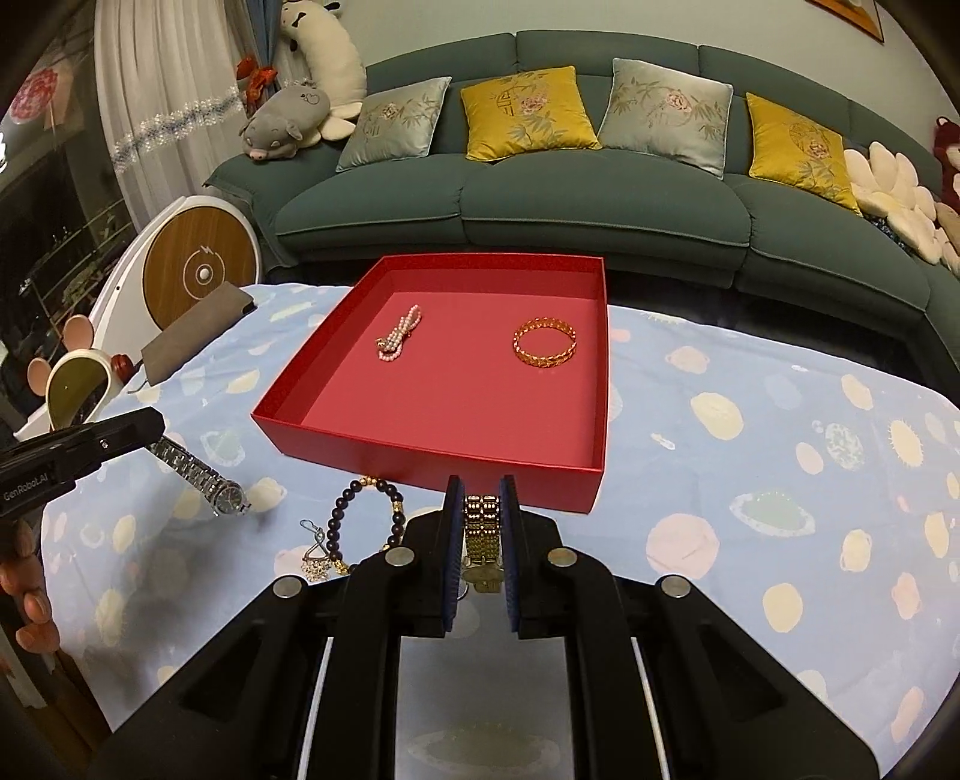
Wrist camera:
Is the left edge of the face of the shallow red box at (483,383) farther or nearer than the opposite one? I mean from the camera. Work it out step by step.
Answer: Normal (right, down, forward): x=-0.12, y=-0.69, z=-0.72
Result: Farther.
